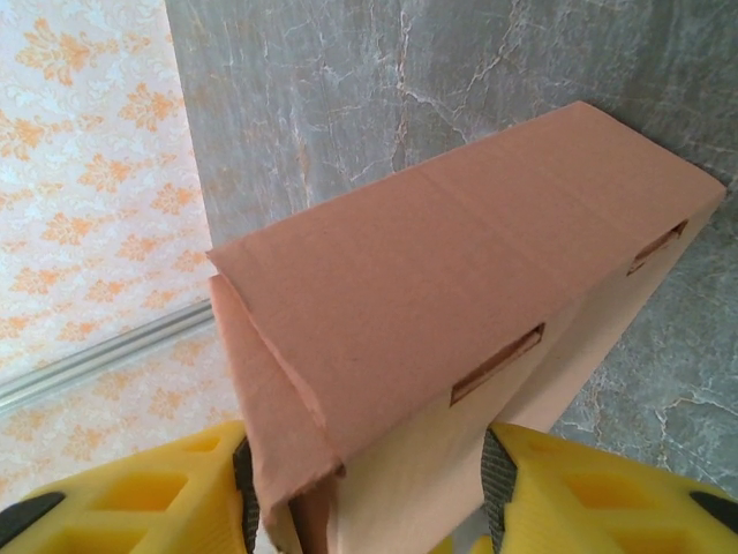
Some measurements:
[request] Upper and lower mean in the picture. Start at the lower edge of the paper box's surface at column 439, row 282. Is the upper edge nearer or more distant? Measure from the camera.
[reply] more distant
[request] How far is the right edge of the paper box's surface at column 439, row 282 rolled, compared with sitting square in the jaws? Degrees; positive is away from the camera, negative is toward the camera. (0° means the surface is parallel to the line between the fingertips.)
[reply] -1
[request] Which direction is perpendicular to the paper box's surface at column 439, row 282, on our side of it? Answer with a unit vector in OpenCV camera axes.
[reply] [-0.03, -0.64, -0.77]
